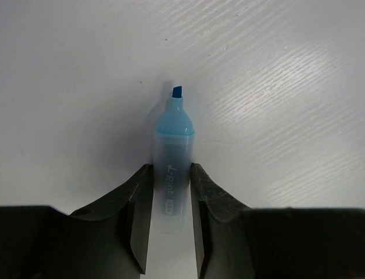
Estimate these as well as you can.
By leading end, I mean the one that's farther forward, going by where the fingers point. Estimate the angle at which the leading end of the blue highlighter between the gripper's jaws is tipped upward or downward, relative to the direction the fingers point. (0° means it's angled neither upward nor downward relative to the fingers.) 63° up
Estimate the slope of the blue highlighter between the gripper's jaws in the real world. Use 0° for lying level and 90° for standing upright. 1°
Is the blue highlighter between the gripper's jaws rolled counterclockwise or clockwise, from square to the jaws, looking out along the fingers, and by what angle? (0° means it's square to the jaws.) 5° CW
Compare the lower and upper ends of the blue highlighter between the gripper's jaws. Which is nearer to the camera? upper
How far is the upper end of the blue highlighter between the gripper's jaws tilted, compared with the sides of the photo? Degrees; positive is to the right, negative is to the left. 4
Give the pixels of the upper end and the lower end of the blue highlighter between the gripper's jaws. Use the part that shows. [176, 86] and [167, 233]
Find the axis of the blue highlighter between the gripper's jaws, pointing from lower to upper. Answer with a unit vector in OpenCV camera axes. (0.08, -0.92, -0.40)
